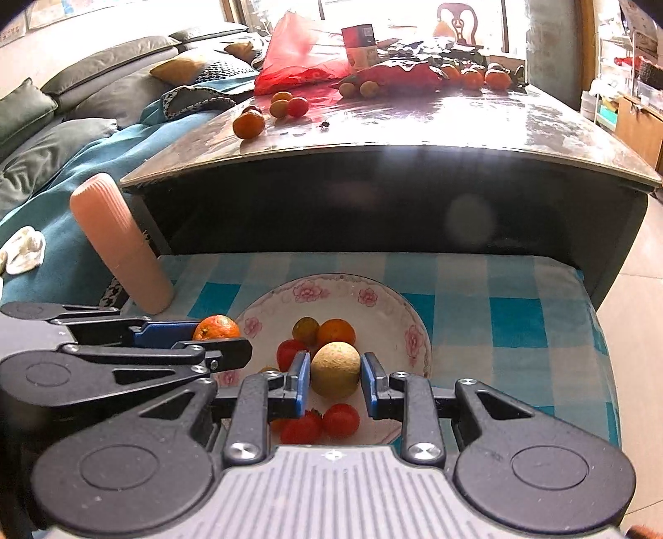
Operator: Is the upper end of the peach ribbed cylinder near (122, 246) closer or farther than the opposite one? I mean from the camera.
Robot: closer
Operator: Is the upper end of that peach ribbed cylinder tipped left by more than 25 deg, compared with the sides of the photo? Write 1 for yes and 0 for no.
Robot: 1
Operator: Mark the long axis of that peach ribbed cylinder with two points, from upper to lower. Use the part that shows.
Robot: (83, 183) and (167, 307)
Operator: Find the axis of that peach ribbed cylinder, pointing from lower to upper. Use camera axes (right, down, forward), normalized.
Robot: [-0.16, -0.70, -0.70]
